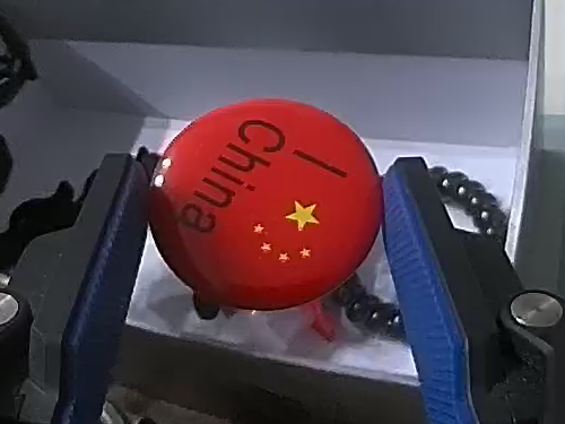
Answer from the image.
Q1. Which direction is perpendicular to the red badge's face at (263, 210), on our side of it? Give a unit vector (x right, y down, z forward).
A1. x=0.04, y=-0.28, z=-0.96

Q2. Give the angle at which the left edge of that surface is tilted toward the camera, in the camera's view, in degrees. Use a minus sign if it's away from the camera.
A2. 1

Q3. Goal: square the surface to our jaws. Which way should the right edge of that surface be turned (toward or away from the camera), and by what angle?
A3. turn it toward the camera by 1°

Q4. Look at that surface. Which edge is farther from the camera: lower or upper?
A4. upper

